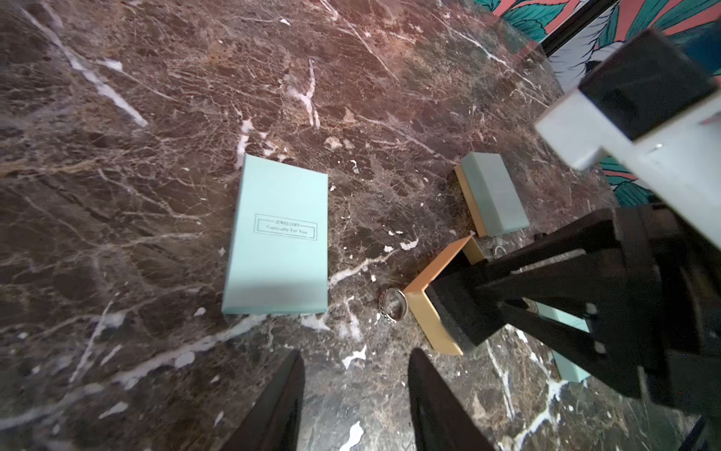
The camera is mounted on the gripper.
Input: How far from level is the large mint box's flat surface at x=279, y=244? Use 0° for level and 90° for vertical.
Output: 0 degrees.
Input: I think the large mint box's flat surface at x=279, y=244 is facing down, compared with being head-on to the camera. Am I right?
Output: No.
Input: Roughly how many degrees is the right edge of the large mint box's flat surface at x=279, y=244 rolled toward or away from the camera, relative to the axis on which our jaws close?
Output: 27 degrees away from the camera.
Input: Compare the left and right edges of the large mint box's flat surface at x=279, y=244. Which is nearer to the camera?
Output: The left edge.
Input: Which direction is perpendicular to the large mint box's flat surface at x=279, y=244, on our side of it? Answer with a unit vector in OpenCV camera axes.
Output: [0.48, -0.33, -0.82]
